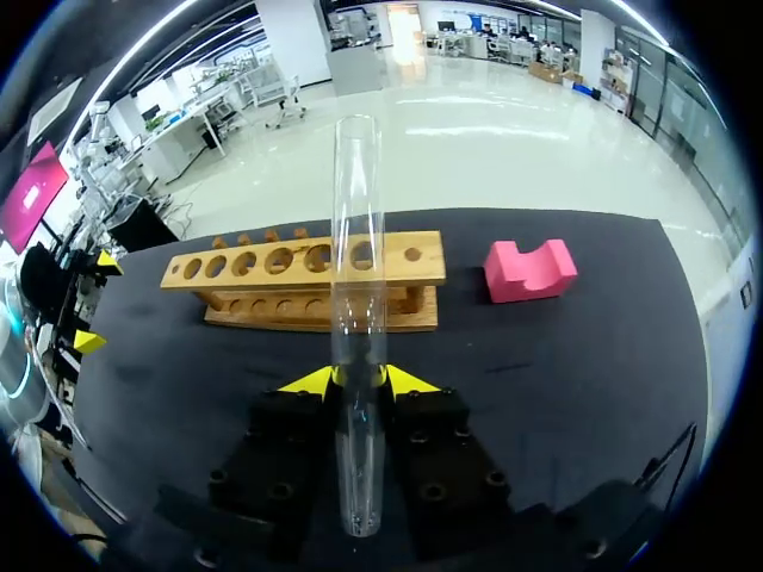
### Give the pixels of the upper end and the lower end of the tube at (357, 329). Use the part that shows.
(356, 116) and (364, 536)

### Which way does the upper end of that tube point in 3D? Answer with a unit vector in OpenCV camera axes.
[-0.02, -1.00, 0.09]

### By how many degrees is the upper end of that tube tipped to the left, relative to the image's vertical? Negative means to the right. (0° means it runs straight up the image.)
1

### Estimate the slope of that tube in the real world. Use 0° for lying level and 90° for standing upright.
25°

